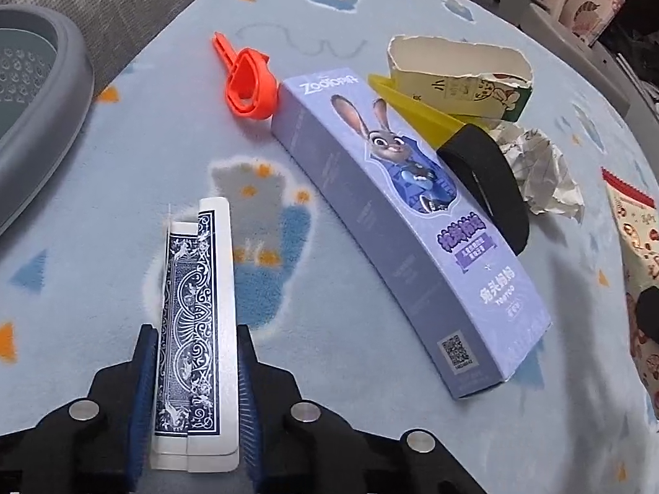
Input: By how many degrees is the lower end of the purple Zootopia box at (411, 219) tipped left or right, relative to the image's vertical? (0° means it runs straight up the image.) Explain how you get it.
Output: Ends: lower (504, 382); upper (290, 74)
Result: Right by 35 degrees.
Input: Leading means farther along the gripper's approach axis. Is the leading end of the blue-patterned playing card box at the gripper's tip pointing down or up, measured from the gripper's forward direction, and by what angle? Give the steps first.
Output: Ends: upper (199, 196); lower (198, 473)
Axis, lower to upper (right, down, forward): [-0.17, -0.86, 0.49]
Fingers: [-0.35, -0.25, 0.90]
Result: Up by 44 degrees.
